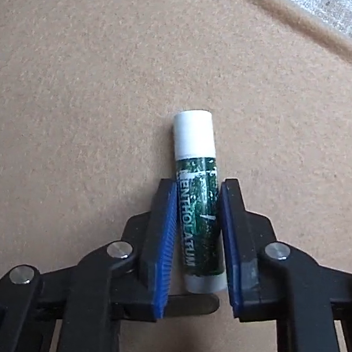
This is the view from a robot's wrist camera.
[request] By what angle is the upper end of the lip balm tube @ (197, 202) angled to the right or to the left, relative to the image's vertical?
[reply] 4 deg left.
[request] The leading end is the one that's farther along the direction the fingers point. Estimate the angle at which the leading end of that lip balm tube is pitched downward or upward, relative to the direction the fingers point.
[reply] 58 deg up.
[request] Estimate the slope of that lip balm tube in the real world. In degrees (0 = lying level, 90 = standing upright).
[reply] 1 deg.
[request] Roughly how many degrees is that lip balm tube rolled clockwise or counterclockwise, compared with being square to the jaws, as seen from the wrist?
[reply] 5 deg CCW.
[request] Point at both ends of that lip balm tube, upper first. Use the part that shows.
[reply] (191, 110) and (204, 293)
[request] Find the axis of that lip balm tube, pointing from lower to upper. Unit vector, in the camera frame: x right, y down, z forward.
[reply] [-0.06, -0.99, 0.08]
